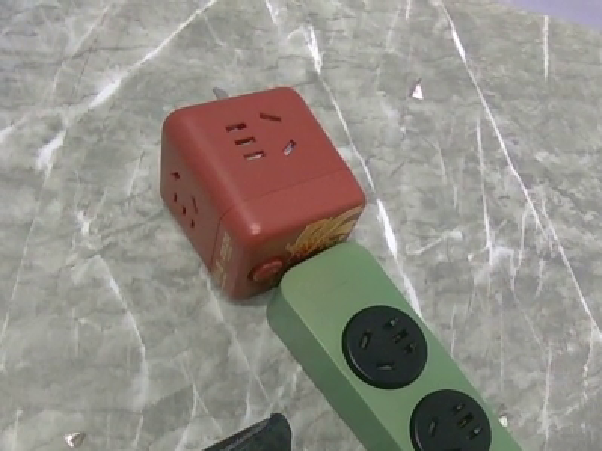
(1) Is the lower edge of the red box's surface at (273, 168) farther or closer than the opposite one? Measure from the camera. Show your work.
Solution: Normal (right, down, forward): x=0.23, y=-0.49, z=-0.84
Result: Closer.
